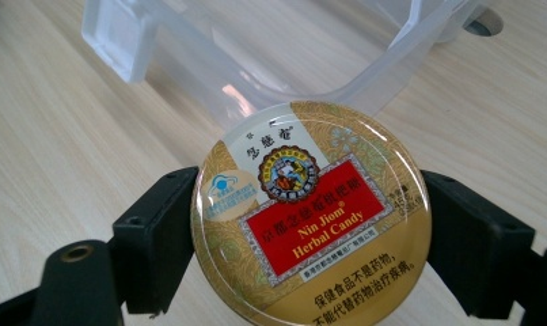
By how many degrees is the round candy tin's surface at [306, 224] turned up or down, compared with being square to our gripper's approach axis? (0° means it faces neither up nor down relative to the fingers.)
37 deg up
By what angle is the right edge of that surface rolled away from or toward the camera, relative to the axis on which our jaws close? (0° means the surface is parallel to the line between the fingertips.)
3 deg toward
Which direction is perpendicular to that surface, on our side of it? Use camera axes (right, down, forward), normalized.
[-0.05, -0.33, -0.94]
